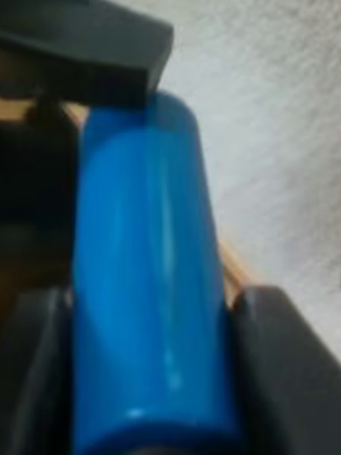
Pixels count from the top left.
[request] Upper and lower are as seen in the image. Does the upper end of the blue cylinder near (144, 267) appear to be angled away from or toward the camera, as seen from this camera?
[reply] Away.
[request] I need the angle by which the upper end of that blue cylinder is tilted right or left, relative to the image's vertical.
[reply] 2° left.
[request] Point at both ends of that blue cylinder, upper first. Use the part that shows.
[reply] (138, 95) and (150, 453)
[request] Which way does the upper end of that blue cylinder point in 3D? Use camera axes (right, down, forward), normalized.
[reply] [-0.04, -0.58, 0.82]
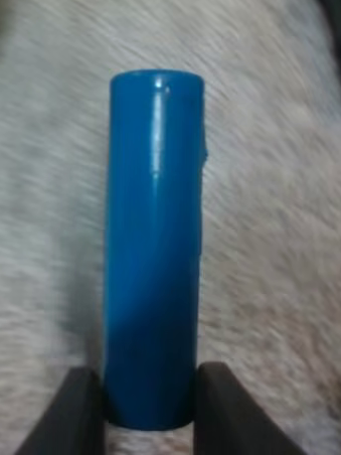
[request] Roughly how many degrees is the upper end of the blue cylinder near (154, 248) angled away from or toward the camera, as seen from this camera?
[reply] 5° toward.
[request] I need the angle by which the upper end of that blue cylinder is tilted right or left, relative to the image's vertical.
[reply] 2° right.
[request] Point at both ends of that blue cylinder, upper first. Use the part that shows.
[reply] (161, 70) and (147, 430)
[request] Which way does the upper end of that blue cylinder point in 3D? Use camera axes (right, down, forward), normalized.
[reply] [0.04, -1.00, -0.04]
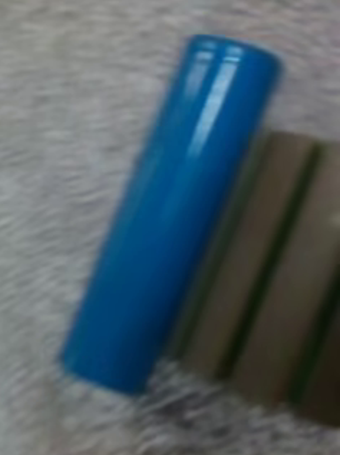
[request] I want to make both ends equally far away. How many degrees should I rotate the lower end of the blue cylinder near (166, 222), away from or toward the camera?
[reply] 0°.
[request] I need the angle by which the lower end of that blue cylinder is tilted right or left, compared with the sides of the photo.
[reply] 22° left.
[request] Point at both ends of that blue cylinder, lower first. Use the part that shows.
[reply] (101, 385) and (238, 41)
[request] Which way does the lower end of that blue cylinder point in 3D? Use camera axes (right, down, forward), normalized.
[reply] [-0.34, 0.94, 0.01]
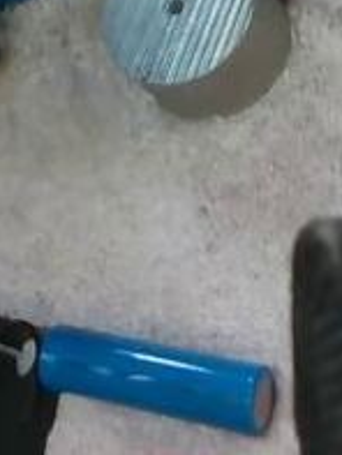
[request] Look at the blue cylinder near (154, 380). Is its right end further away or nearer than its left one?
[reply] Nearer.
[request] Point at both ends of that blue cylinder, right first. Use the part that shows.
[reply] (273, 407) and (39, 354)
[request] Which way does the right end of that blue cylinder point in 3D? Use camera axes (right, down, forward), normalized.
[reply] [0.89, 0.12, -0.44]
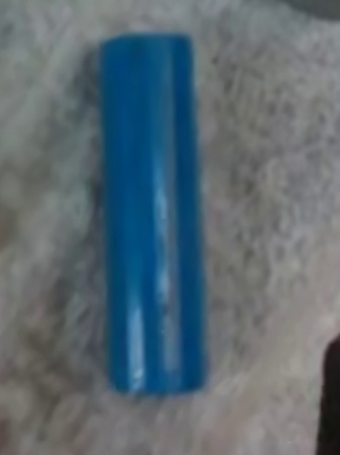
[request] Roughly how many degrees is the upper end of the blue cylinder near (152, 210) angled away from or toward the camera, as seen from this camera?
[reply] 2° away.
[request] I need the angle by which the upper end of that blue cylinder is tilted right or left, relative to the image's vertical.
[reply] 2° left.
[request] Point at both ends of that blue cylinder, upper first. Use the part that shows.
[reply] (145, 34) and (160, 395)
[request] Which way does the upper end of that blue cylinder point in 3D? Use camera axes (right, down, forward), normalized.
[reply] [-0.03, -1.00, 0.01]
